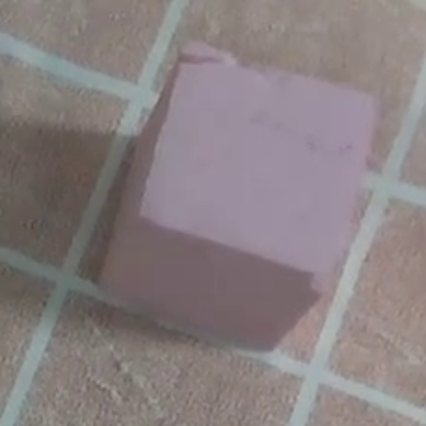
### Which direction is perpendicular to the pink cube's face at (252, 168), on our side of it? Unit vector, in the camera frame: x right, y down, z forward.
[0.27, -0.43, -0.86]

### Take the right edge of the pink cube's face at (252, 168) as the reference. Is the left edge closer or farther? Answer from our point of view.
closer

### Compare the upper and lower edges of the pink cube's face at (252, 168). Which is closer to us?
lower

